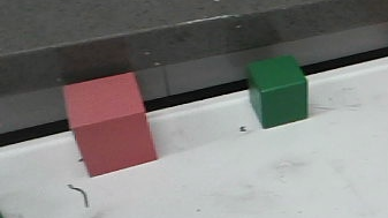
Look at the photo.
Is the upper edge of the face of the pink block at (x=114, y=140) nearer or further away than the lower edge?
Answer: Nearer
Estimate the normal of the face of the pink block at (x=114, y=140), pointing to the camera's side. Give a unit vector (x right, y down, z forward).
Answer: [0.24, 0.60, -0.76]
